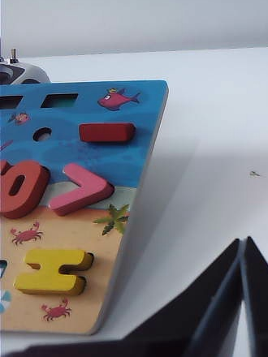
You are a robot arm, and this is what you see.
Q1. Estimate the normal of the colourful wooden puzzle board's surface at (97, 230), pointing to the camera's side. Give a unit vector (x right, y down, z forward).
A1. x=-0.33, y=-0.55, z=-0.77

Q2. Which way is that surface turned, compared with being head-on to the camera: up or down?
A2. Up

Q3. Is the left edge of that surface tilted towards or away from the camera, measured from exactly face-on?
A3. Away

